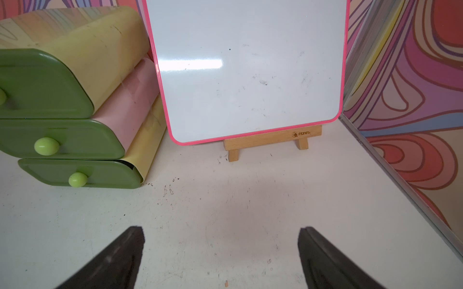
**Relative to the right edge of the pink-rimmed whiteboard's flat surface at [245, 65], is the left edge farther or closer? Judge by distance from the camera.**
closer

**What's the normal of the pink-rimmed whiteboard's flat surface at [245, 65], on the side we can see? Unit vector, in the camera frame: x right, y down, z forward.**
(0.18, 0.28, -0.94)

